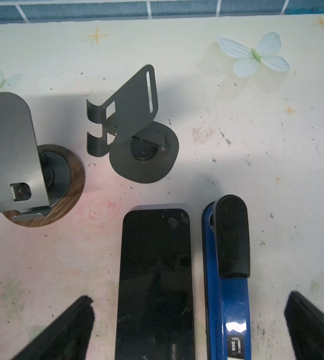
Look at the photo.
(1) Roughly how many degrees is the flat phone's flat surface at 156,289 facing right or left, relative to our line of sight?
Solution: 7 degrees left.
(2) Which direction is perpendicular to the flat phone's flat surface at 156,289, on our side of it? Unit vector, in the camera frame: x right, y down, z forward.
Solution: [-0.09, -0.36, -0.93]
